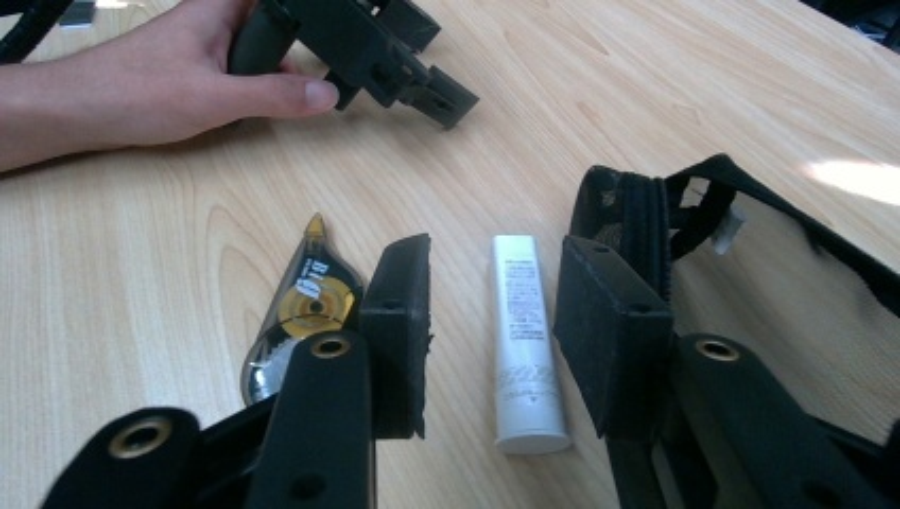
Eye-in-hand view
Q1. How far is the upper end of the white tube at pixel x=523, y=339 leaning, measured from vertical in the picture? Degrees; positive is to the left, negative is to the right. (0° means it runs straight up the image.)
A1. 5

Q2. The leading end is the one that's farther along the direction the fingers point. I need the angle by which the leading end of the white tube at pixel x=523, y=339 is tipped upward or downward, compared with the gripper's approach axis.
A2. 35° upward

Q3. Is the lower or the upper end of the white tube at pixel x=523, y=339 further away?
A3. the upper end

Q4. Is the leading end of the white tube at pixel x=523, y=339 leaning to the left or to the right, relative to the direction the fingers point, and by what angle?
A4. 1° to the right

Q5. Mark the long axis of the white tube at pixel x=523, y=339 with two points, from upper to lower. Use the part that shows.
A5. x=514, y=234 and x=532, y=453

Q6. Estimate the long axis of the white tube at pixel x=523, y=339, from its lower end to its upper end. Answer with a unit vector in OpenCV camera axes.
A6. x=0.02, y=-0.80, z=0.60

